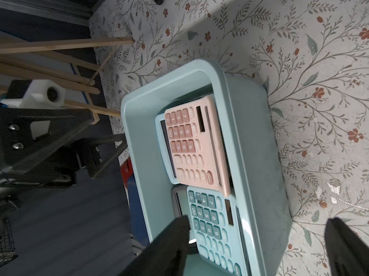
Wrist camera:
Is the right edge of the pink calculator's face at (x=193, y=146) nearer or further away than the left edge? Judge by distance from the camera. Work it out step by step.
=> Normal (right, down, forward): (-0.85, 0.22, -0.49)
Result: nearer
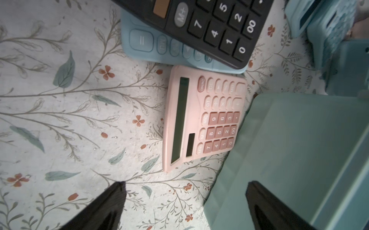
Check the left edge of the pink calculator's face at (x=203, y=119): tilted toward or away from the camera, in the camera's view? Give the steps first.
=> Normal (right, down, forward): (0.52, 0.27, -0.81)
Result: toward
